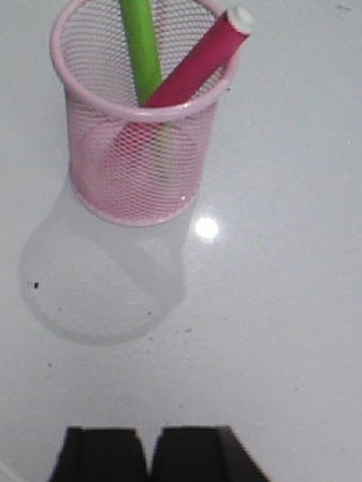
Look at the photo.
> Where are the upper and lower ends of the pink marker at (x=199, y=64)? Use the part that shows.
(x=249, y=13) and (x=152, y=113)
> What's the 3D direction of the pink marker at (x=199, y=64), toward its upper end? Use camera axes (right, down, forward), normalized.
(0.63, -0.47, -0.62)
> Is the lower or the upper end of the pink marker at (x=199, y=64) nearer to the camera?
Upper
